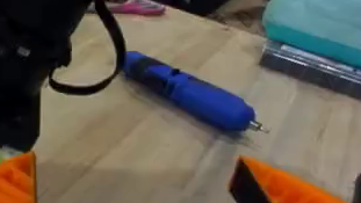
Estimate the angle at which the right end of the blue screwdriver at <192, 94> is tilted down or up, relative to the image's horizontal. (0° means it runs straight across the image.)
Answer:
27 degrees down
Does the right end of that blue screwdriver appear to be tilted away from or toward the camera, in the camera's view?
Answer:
toward the camera
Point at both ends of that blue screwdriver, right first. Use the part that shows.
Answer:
<267, 132> and <123, 59>
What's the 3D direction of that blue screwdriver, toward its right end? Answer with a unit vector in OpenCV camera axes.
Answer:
[0.81, 0.46, -0.36]
